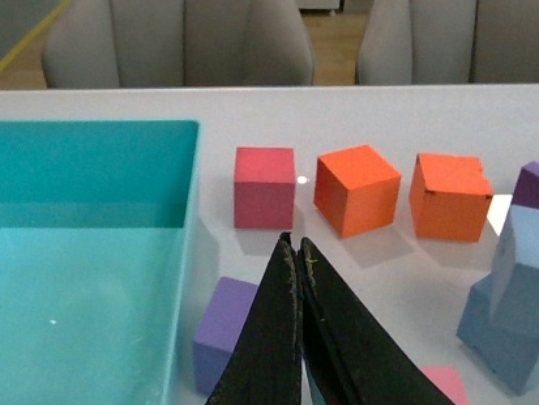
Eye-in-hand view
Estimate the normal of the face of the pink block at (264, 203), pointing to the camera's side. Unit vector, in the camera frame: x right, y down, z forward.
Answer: (-0.01, 0.66, -0.75)
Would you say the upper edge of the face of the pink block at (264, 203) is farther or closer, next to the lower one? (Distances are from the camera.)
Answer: closer
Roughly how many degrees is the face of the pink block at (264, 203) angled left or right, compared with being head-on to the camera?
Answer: left by 1°
